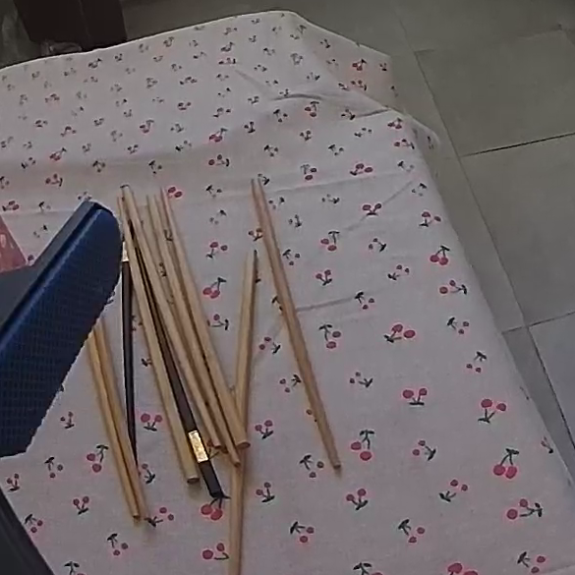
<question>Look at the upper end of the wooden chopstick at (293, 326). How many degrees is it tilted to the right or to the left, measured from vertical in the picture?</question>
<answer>16° left.</answer>
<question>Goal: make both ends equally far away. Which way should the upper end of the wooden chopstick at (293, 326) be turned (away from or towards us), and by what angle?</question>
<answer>Turn it 36° towards us.</answer>
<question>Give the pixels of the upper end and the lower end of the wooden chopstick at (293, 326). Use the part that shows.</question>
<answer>(255, 178) and (337, 470)</answer>
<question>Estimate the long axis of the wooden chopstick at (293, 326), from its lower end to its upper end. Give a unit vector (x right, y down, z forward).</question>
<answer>x=-0.20, y=-0.77, z=0.61</answer>
